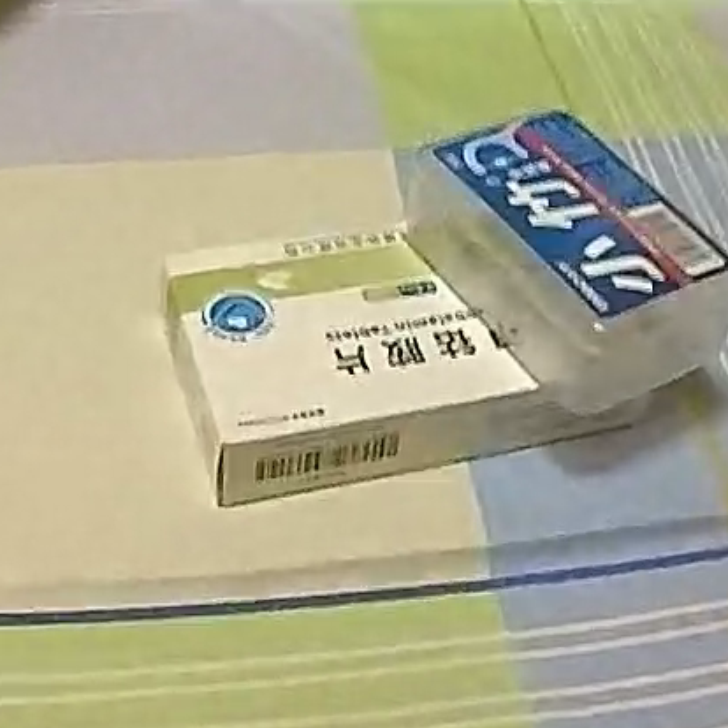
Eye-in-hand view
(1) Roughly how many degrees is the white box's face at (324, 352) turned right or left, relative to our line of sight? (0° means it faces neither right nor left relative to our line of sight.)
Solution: right by 6 degrees
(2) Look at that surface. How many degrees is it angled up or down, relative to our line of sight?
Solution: up by 43 degrees
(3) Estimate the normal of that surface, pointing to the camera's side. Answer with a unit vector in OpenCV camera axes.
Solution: [0.09, -0.68, -0.73]
